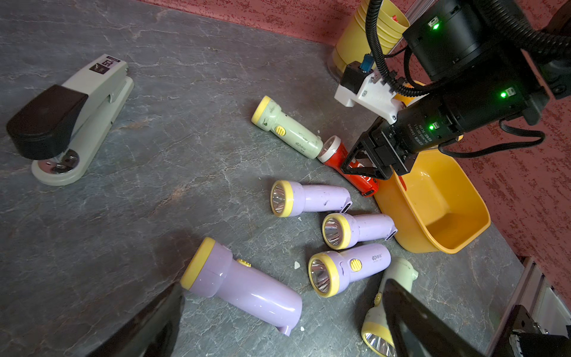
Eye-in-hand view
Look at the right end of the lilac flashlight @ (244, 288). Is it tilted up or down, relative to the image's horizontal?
Down.
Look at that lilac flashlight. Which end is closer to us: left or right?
Left.
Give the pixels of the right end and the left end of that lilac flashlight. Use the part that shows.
(300, 316) and (190, 260)
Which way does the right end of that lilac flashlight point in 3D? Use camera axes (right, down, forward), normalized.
(0.82, 0.53, 0.24)
